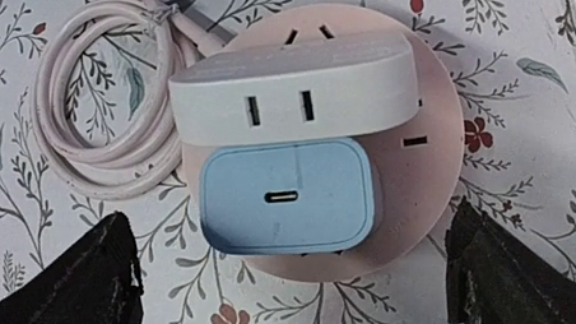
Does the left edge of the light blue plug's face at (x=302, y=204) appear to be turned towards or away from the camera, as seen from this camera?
Away.

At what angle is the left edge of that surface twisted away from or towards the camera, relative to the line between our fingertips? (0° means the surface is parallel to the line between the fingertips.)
Away by 13 degrees.

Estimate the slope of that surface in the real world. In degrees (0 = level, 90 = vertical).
1 degree.

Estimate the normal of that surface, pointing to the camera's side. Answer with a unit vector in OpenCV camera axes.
x=-0.24, y=-0.12, z=-0.96

